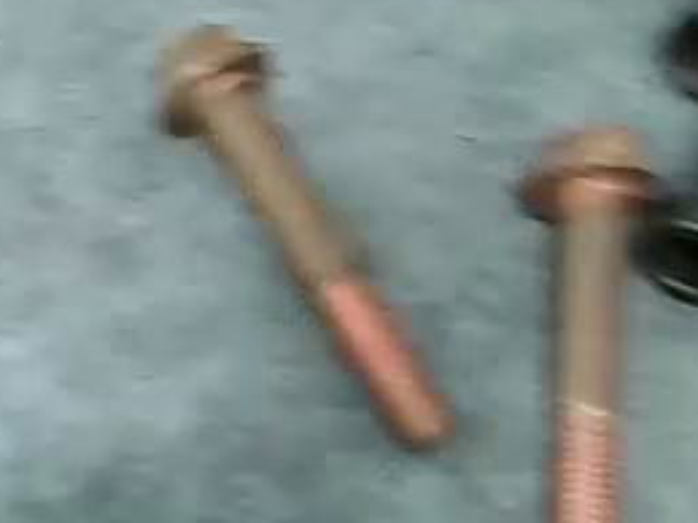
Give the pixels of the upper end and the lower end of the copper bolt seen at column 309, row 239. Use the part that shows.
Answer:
column 181, row 37 and column 439, row 442
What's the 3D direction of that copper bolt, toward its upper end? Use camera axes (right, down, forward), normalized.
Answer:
[-0.52, -0.81, 0.26]
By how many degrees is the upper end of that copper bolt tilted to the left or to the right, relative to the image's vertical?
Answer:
33° left
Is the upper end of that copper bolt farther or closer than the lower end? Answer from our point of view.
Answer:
farther
